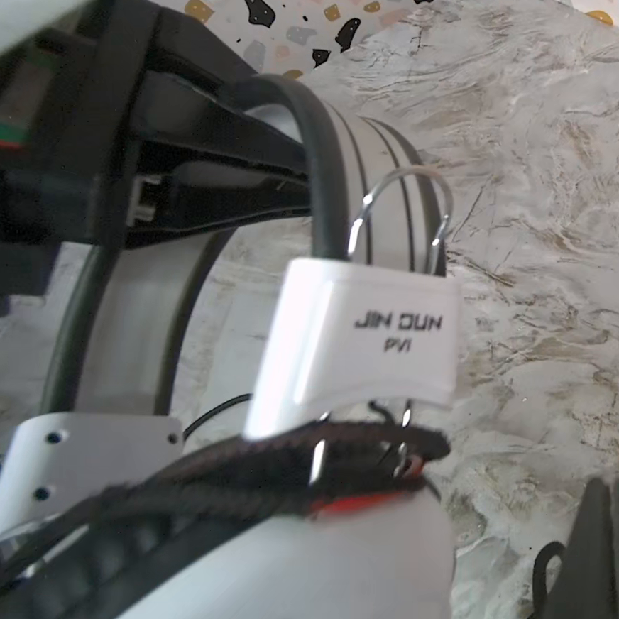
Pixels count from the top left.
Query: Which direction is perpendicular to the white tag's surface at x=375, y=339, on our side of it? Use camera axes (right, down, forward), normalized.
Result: [0.39, 0.01, -0.92]
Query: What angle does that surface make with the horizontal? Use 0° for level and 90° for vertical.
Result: 60 deg
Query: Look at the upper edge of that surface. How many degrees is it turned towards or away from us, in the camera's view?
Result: towards by 3 deg
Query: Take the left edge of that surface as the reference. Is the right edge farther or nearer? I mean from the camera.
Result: farther
